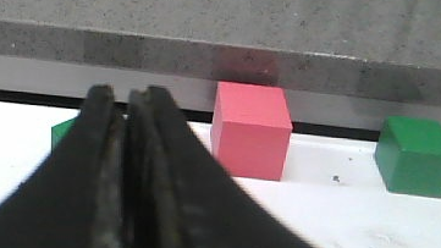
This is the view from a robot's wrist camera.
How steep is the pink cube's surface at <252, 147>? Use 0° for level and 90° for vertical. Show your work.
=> Normal (right, down, forward): (0.03, 0.63, -0.78)
Up: (0.15, -0.79, -0.60)
Result: 89°
